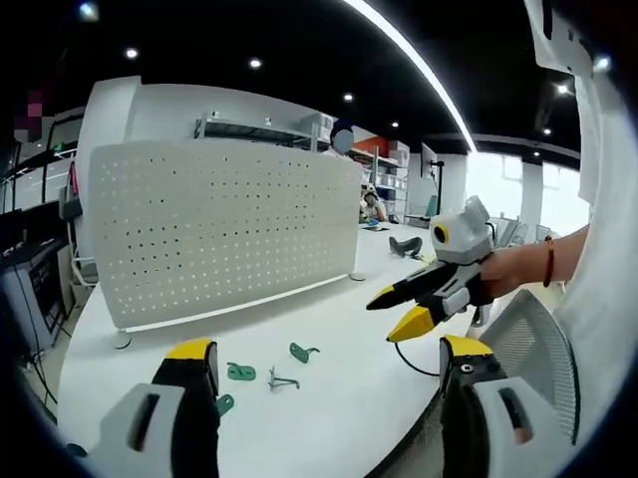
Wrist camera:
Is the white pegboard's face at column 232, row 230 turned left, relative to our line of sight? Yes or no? no
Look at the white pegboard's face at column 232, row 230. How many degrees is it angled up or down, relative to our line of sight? down by 10°
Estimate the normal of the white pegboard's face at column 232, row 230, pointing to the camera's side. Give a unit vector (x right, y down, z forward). x=0.65, y=0.20, z=-0.74
